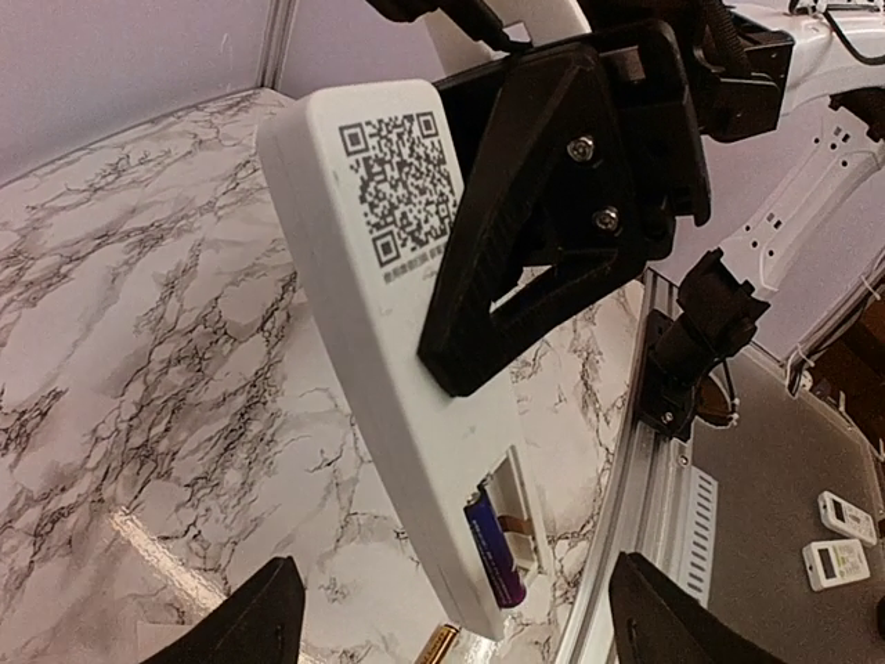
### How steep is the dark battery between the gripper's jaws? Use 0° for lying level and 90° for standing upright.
48 deg

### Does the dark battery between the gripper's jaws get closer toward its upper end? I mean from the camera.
yes

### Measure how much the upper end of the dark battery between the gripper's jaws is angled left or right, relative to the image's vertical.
left by 21 deg

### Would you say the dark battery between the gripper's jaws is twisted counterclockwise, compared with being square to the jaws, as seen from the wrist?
yes

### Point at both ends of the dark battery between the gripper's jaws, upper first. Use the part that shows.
column 470, row 489 and column 515, row 606

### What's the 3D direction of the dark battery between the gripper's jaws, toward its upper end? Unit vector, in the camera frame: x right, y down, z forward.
[-0.30, -0.89, -0.36]

